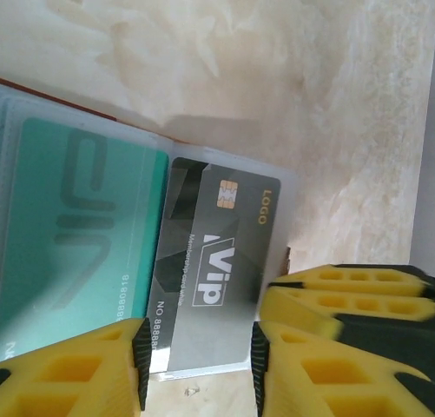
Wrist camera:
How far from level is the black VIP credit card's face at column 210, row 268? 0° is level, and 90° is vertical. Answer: 18 degrees
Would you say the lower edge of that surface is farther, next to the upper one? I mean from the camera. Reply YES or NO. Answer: YES
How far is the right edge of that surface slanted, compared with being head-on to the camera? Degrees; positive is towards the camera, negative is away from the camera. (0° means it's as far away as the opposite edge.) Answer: -31
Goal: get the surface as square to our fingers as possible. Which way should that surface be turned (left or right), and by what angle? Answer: Turn it left by 29 degrees
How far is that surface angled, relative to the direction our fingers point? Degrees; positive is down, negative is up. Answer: -16
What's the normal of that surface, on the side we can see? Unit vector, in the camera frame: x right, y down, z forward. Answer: [0.52, 0.15, -0.84]
